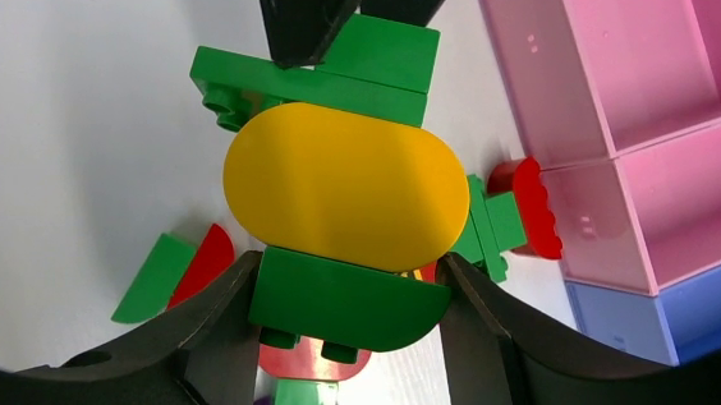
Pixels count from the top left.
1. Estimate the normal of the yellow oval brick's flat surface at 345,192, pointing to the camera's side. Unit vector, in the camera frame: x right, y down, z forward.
x=0.03, y=-0.16, z=-0.99
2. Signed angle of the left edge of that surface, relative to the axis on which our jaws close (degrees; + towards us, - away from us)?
1
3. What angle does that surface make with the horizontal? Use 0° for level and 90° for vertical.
13 degrees.
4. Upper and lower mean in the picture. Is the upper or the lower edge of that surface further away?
Upper.
